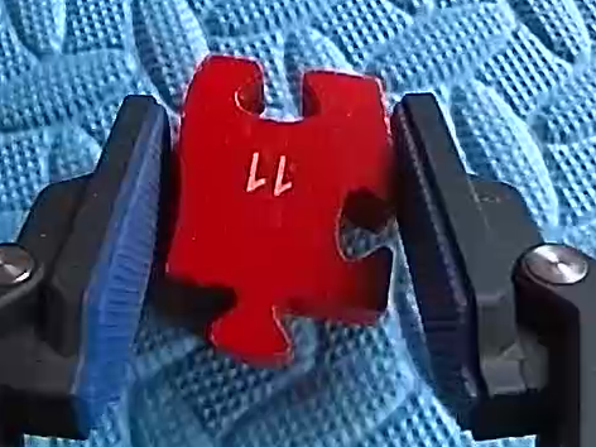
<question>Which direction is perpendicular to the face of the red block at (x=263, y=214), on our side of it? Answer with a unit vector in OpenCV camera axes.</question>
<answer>(-0.06, -0.18, -0.98)</answer>
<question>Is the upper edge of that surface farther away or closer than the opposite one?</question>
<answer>Farther away</answer>
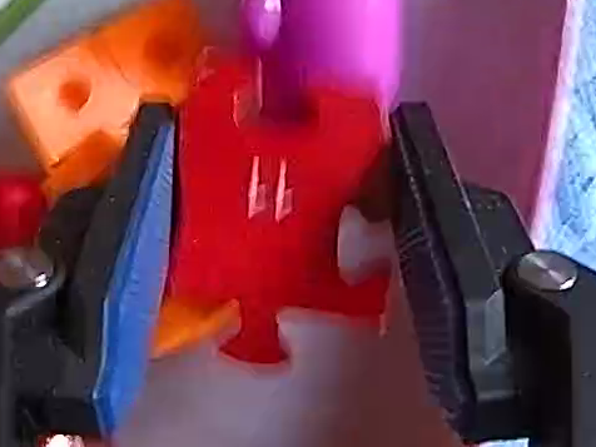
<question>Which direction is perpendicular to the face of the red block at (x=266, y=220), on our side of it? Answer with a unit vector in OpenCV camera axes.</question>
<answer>(0.03, -0.11, -0.99)</answer>
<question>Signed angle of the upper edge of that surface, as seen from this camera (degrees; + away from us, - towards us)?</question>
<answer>6</answer>
